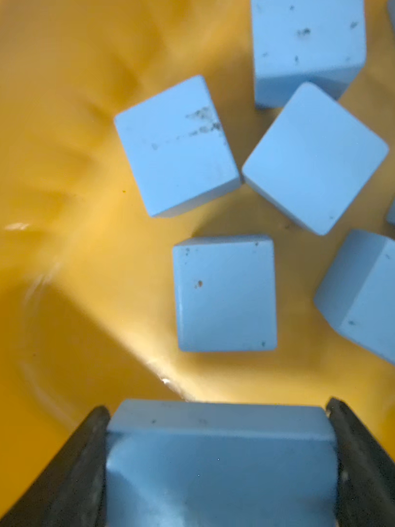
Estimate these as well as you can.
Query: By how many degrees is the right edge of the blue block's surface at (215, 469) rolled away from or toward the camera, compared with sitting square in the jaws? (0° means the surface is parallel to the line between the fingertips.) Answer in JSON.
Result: {"direction": "none", "degrees": 0}
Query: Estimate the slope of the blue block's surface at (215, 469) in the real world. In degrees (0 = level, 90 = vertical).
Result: 8 degrees.
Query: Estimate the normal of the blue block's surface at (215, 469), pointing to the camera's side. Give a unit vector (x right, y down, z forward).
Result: (-0.06, 0.04, -1.00)
